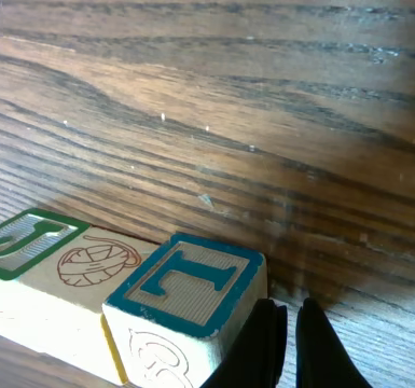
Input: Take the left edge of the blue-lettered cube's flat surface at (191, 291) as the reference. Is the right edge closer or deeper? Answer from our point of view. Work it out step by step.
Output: Normal (right, down, forward): x=-0.14, y=-0.81, z=-0.56
Result: closer
